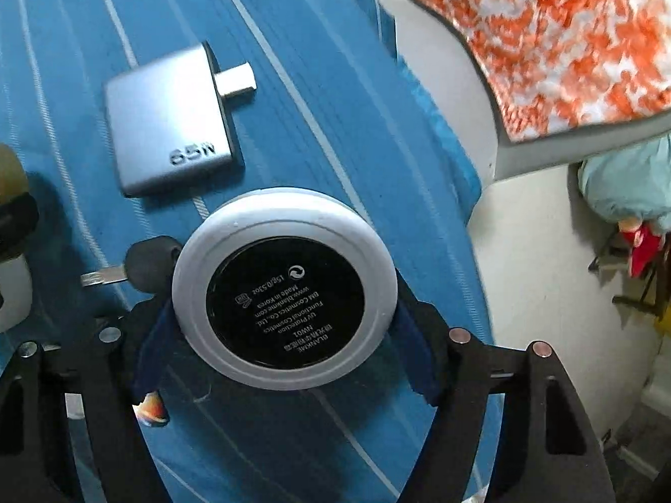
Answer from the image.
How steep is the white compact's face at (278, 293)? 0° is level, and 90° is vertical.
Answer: 8°
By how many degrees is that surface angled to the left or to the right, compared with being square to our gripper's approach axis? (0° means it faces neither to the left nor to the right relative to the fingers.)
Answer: 0°
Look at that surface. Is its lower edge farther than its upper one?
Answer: yes
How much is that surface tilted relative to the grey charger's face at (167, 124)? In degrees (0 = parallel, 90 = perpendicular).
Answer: 7°
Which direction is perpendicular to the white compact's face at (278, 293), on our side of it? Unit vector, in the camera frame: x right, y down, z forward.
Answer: (0.17, 0.32, -0.93)
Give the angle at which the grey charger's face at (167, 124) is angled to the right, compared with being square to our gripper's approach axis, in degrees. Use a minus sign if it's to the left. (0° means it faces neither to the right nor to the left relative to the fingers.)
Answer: 0
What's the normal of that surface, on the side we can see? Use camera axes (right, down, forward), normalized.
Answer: (0.18, 0.20, -0.96)
